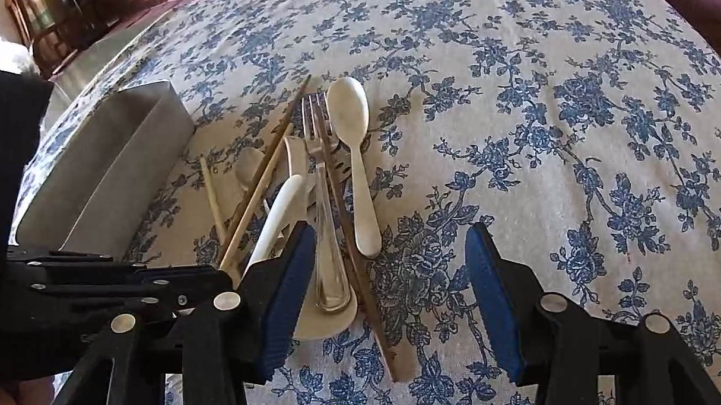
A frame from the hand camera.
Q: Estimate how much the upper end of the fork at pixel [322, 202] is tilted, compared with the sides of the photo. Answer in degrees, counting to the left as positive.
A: 8
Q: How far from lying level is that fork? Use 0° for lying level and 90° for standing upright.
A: 3 degrees
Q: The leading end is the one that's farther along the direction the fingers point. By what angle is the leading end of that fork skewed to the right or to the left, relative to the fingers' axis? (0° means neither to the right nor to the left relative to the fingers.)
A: 14 degrees left
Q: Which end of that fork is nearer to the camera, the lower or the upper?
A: lower
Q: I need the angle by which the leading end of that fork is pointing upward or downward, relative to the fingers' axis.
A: 23 degrees up
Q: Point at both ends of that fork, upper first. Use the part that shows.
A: [309, 93] and [339, 311]
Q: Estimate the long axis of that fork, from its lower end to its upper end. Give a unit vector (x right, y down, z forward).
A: [-0.17, -0.72, 0.68]
